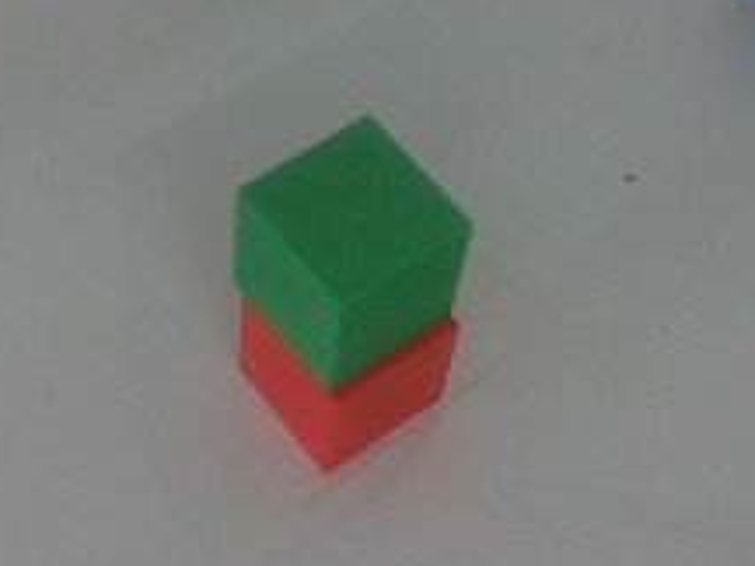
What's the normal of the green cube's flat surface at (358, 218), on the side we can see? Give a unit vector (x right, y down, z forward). x=0.07, y=-0.45, z=-0.89
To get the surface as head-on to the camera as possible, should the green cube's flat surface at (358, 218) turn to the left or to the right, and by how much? turn it 4 deg left
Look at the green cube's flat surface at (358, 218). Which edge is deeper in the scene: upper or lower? upper
